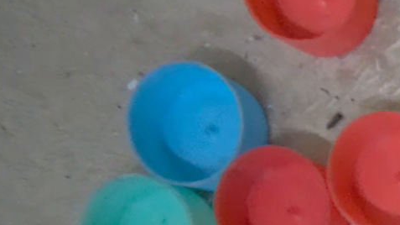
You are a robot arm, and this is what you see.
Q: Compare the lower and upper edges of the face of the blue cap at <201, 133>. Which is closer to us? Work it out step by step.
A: Normal (right, down, forward): [-0.69, -0.21, -0.69]
Result: Lower.
